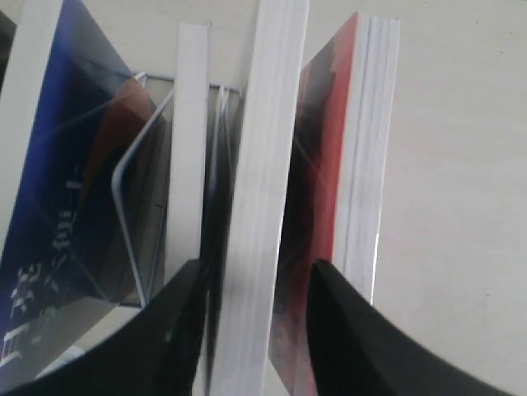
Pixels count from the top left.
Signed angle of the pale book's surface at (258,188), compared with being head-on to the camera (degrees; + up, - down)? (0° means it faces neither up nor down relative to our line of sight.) 4
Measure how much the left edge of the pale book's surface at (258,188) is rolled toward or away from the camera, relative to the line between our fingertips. 5° toward the camera
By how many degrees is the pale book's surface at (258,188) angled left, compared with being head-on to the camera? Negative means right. -6
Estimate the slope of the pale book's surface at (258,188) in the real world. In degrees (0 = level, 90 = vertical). 1°
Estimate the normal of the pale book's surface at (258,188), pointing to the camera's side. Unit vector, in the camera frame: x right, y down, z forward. (0.12, -0.04, -0.99)
